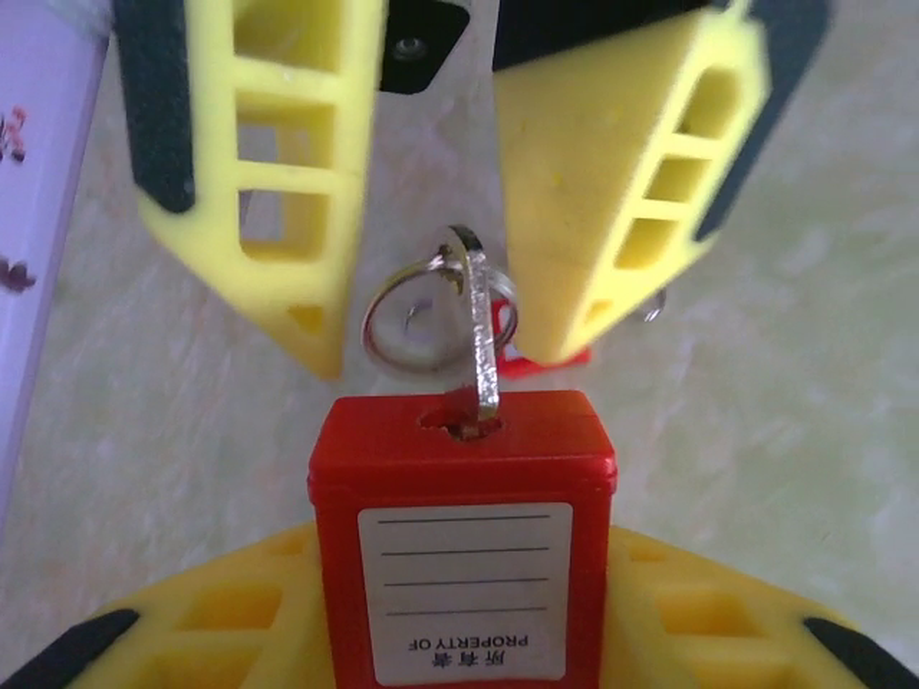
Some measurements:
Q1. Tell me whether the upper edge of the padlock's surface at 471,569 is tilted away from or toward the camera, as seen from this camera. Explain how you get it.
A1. Normal (right, down, forward): x=0.01, y=0.28, z=-0.96
Result: Toward.

